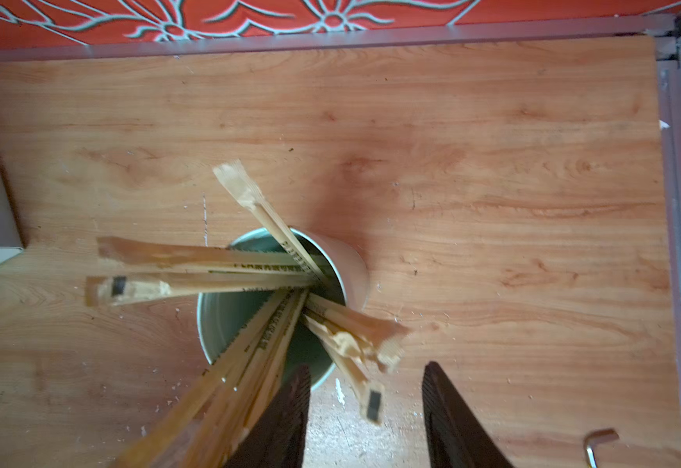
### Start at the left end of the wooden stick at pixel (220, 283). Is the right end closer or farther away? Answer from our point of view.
Farther away

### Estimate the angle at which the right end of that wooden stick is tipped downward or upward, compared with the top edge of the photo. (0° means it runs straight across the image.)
Upward by 2°

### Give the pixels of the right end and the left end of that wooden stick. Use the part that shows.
(314, 280) and (85, 289)

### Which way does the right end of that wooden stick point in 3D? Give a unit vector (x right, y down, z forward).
[0.64, 0.11, 0.76]

